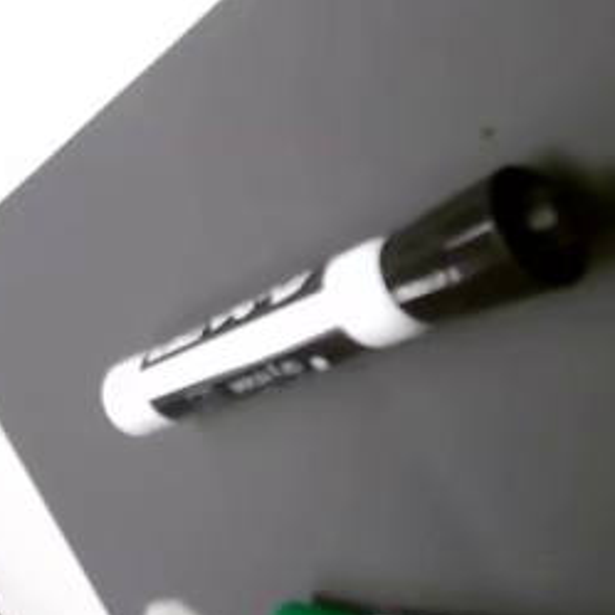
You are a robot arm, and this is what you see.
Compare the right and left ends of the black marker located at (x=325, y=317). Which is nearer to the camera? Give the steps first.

Ends: left (x=105, y=409); right (x=573, y=212)
Axis, right to left (right, down, forward): x=-0.62, y=0.30, z=0.73
Result: right

